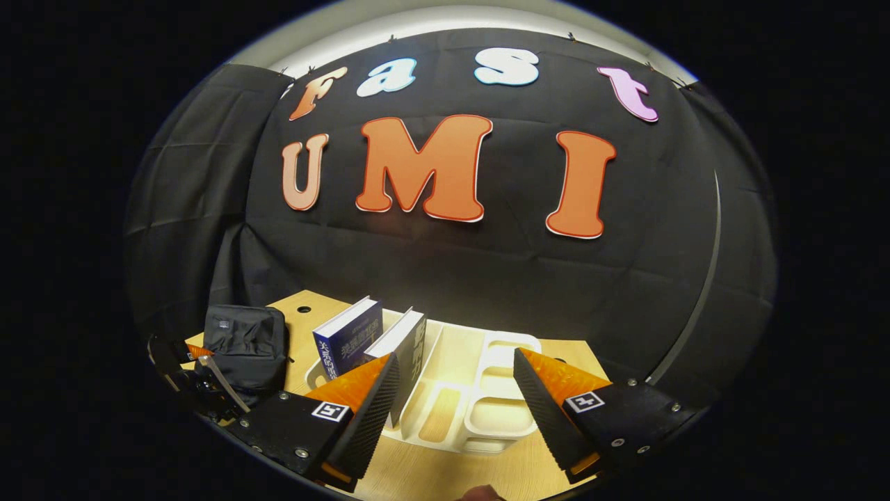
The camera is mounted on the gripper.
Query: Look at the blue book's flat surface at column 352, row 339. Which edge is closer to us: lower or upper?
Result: upper
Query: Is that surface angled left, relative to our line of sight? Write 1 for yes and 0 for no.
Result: 0
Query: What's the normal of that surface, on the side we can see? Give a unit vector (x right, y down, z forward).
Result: x=0.96, y=0.17, z=-0.24
